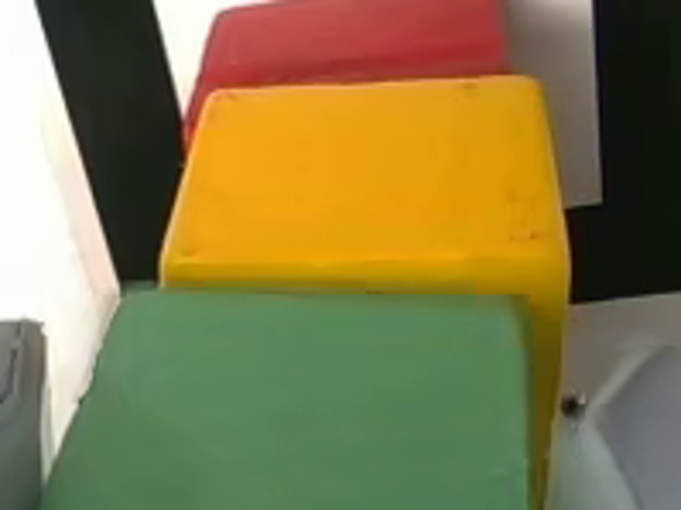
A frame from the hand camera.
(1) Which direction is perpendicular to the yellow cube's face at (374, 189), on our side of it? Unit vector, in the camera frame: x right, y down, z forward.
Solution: x=-0.01, y=-0.83, z=-0.56
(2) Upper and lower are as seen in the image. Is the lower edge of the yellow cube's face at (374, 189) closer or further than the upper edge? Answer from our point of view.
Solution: Closer.
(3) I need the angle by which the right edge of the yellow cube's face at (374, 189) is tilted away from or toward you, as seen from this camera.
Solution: 1 degree toward me.
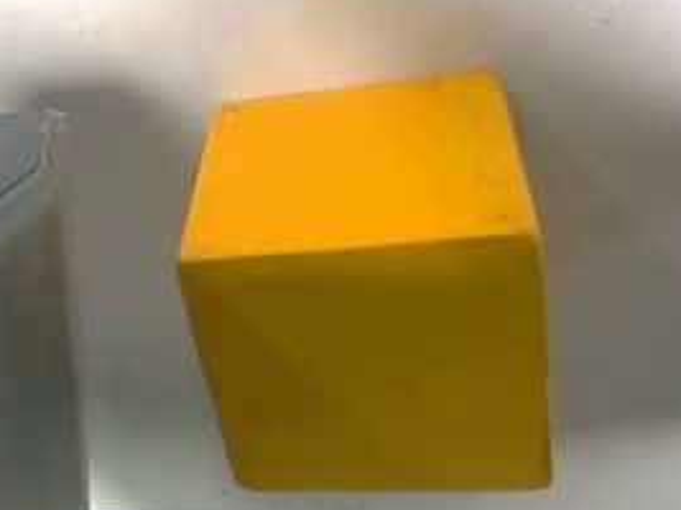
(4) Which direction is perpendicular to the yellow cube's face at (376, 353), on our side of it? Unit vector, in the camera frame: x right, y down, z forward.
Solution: x=-0.01, y=0.55, z=-0.84
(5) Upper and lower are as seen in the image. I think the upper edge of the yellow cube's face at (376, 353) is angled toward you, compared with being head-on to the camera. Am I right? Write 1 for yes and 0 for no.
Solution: 1
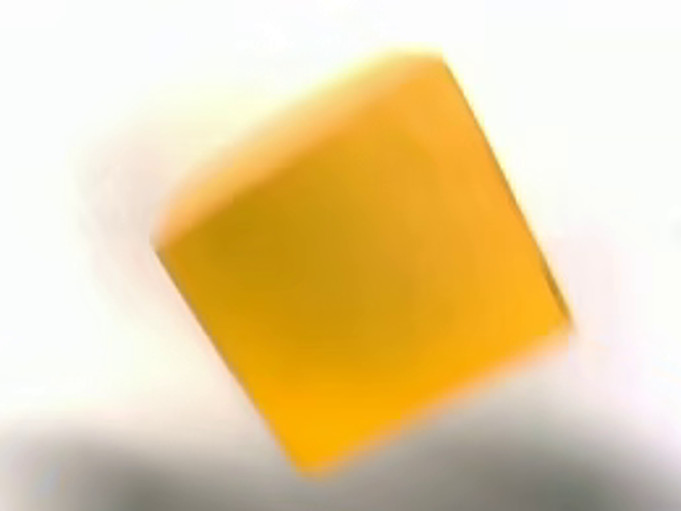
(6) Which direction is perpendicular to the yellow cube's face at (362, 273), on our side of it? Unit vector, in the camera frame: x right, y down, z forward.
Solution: x=0.11, y=0.19, z=-0.98
